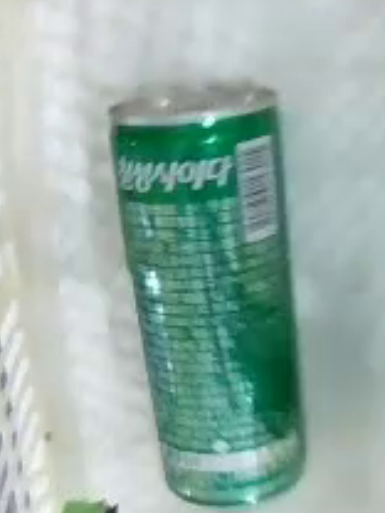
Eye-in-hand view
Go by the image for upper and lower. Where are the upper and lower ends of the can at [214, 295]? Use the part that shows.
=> [186, 85] and [247, 504]
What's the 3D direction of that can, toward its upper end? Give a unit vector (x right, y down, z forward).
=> x=-0.14, y=-0.93, z=-0.34
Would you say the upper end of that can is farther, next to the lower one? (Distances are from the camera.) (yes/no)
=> no
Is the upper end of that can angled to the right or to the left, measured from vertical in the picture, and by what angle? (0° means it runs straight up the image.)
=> 8° to the left
